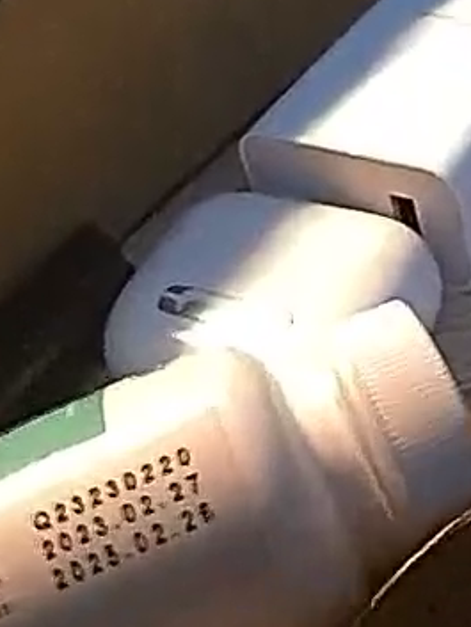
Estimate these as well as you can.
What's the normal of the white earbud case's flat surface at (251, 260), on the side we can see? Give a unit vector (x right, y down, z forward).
x=-0.28, y=-0.69, z=-0.66

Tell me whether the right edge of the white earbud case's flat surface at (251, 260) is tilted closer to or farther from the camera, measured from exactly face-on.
Closer.

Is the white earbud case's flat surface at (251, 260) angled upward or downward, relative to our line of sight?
Up.

